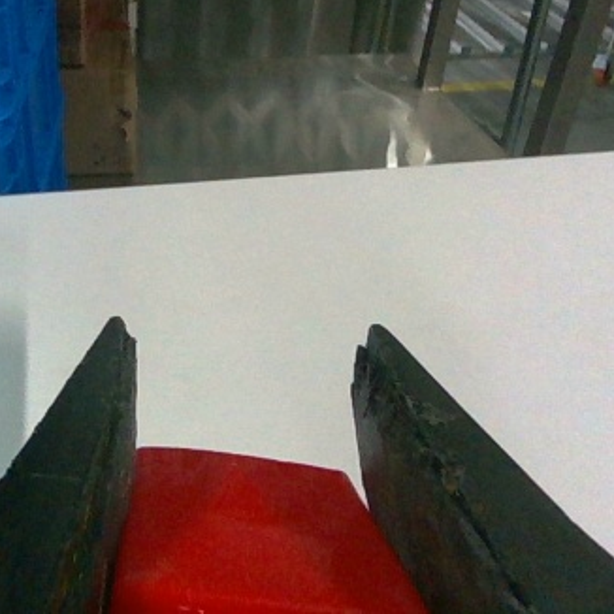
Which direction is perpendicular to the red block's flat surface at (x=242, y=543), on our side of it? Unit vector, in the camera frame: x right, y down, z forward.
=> x=0.07, y=-0.93, z=-0.37
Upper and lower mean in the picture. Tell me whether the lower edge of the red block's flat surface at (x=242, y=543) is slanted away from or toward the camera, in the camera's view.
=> Toward
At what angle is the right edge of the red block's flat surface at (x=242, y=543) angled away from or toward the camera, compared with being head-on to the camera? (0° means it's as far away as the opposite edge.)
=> 5° away
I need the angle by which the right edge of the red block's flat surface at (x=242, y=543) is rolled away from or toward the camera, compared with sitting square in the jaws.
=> 0°
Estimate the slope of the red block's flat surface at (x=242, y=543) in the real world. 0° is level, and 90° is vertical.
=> 19°
